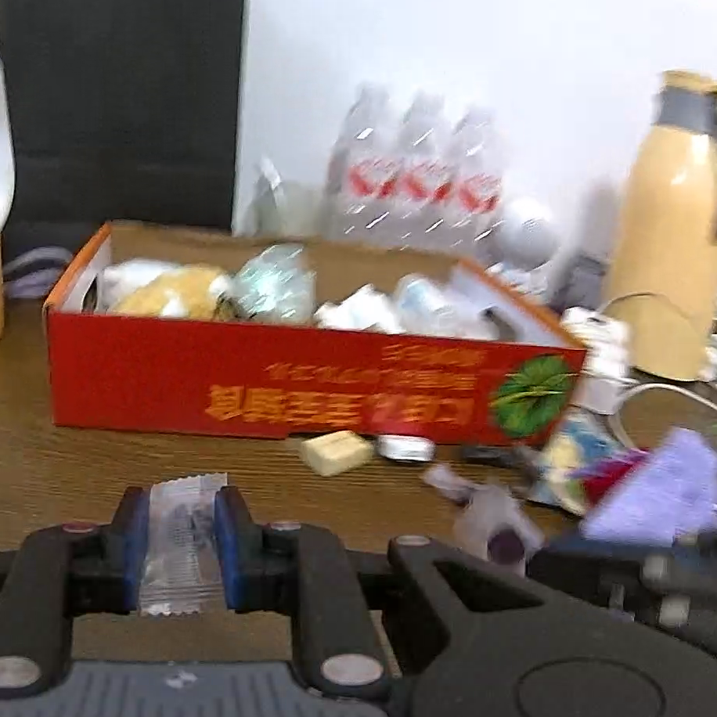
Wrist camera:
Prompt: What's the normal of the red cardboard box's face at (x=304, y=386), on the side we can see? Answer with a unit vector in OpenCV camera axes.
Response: x=0.24, y=0.45, z=-0.86

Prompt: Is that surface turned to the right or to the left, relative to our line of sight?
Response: to the right

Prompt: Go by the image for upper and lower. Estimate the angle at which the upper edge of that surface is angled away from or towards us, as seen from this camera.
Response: towards us by 30°

